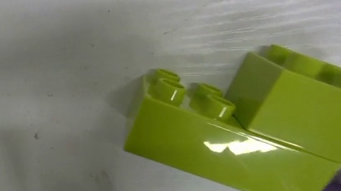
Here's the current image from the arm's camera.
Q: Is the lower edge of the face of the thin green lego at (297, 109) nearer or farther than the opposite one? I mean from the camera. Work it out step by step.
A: Normal (right, down, forward): (0.09, 0.24, -0.97)
Result: farther
